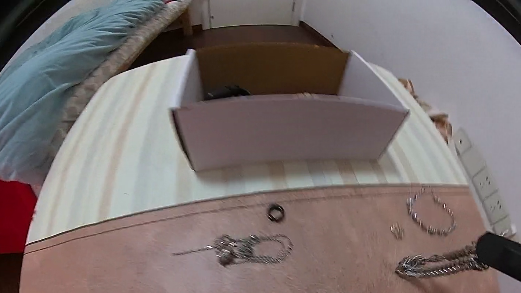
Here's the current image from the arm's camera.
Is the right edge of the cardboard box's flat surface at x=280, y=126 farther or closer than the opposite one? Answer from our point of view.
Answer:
farther
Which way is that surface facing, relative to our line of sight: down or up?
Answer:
down
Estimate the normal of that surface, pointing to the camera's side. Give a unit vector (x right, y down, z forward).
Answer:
(0.14, 0.72, -0.68)
